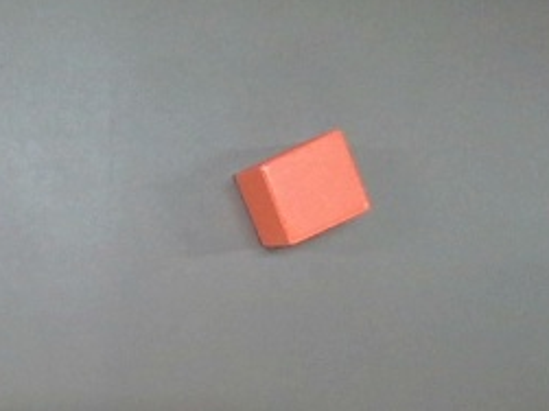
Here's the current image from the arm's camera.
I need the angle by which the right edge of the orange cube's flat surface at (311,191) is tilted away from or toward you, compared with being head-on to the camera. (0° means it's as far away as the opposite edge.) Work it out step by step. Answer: Normal (right, down, forward): x=0.33, y=-0.07, z=-0.94
Result: 21 degrees away from me.
